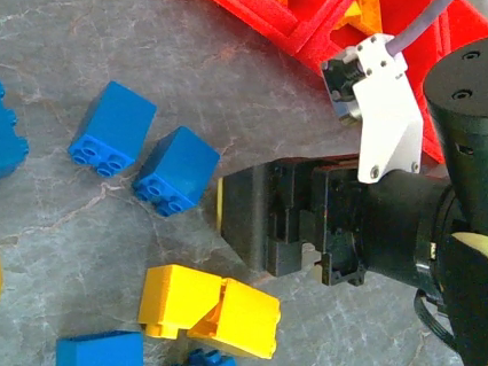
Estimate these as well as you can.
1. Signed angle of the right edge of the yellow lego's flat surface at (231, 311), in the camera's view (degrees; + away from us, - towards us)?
34
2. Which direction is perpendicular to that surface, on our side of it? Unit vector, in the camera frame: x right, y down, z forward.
(0.58, -0.22, -0.79)
